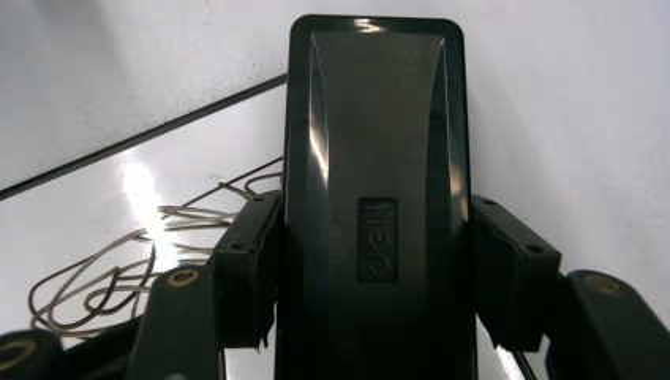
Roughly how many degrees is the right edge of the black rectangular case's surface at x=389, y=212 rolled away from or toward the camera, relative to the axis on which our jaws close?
1 deg away.
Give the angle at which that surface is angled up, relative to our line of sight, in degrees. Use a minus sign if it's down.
4
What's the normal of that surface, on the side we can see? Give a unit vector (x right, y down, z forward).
(0.02, -0.14, -0.99)
